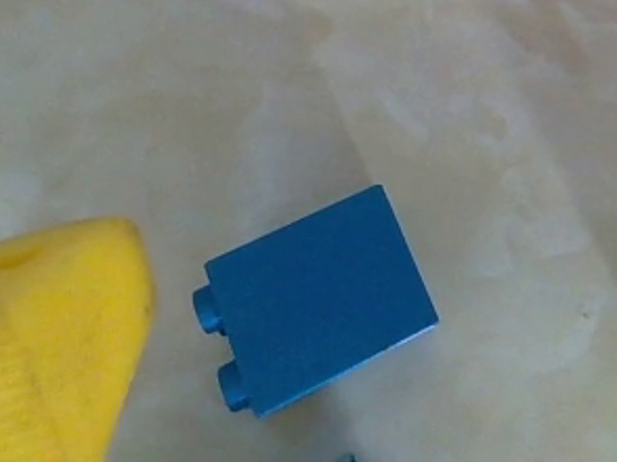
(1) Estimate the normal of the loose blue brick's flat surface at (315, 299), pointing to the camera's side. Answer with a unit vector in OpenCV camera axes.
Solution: [-0.11, -0.16, -0.98]
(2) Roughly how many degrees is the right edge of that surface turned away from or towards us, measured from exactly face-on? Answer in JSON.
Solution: {"direction": "towards", "degrees": 6}
